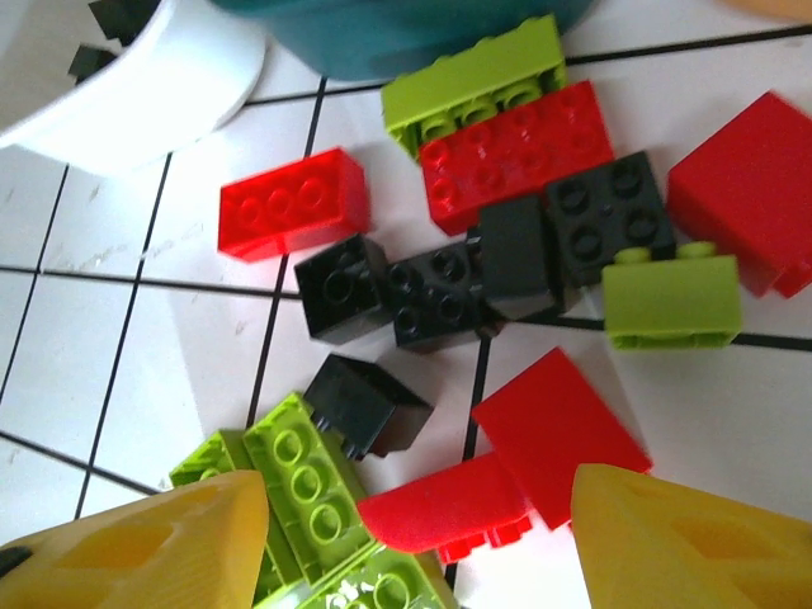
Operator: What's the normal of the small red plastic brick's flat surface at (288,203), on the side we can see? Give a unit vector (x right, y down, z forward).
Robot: x=-0.42, y=-0.24, z=-0.88
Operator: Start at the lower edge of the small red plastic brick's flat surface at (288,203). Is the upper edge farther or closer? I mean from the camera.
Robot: farther
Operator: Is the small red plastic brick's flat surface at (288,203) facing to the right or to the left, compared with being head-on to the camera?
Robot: left
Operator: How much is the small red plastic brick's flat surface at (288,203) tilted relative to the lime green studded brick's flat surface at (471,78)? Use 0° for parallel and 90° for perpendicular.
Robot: 2 deg
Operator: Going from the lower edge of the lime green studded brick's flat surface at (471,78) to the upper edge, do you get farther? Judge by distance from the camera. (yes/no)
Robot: yes
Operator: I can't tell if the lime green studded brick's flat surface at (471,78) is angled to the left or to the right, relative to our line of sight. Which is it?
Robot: left
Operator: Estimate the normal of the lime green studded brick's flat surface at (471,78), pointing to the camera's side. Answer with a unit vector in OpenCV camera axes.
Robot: x=-0.43, y=-0.20, z=-0.88
